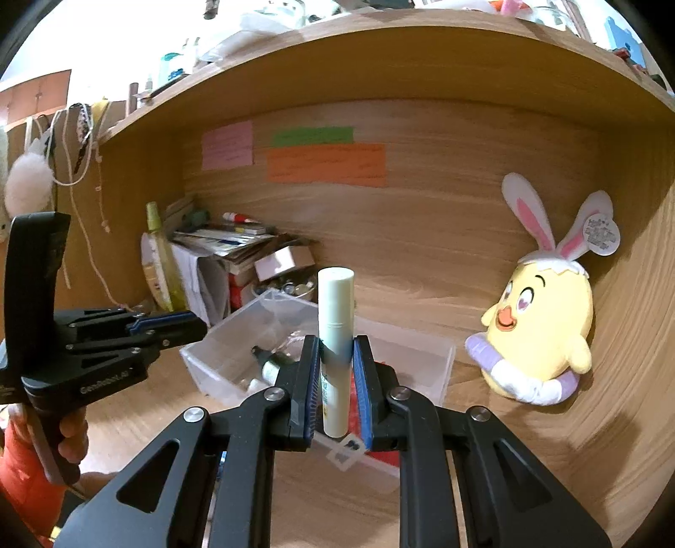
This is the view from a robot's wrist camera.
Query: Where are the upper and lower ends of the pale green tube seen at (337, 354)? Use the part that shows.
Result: (337, 267) and (336, 440)
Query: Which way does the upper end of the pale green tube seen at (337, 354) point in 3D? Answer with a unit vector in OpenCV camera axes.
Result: (0.00, -0.97, -0.23)
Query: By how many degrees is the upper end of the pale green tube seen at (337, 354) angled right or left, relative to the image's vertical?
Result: 1° right
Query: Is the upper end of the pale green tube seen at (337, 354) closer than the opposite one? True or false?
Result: True
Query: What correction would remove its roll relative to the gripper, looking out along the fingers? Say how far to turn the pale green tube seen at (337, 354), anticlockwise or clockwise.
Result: 0°
